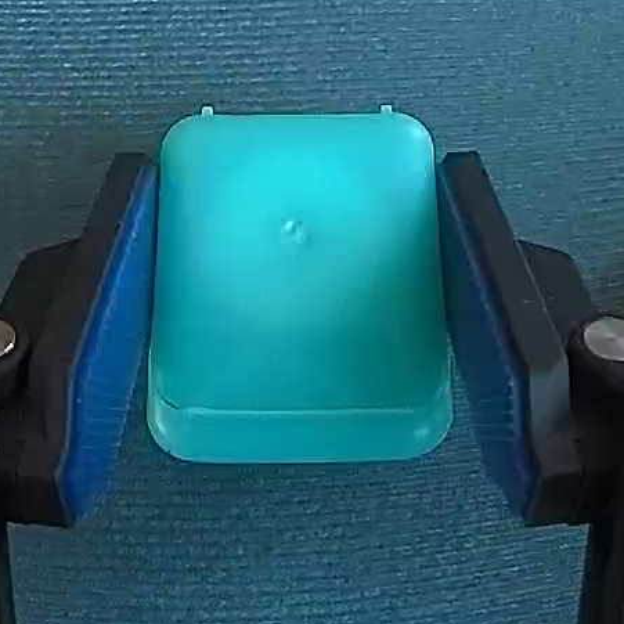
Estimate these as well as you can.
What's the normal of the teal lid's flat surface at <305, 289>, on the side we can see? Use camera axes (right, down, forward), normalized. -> (0.05, -0.06, -1.00)
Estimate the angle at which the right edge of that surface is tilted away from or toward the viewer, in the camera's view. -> away from the viewer by 3°
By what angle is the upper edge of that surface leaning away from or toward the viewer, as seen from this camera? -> away from the viewer by 5°
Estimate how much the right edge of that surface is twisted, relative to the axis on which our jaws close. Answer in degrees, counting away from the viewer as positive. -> 1
